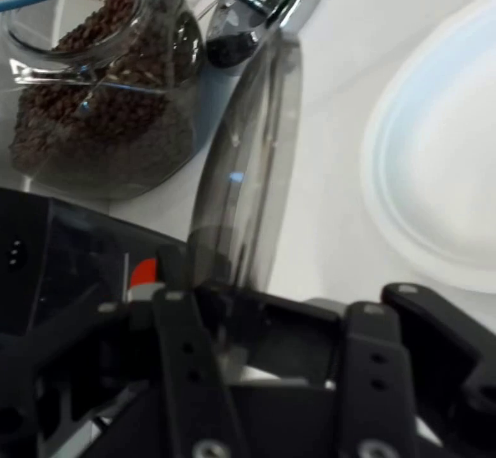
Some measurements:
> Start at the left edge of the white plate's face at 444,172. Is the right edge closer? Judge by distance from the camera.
Yes.
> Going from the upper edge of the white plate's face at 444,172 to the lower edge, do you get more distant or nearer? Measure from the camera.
Nearer.
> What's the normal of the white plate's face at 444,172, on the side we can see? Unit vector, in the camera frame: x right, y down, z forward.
x=-0.68, y=-0.33, z=-0.66
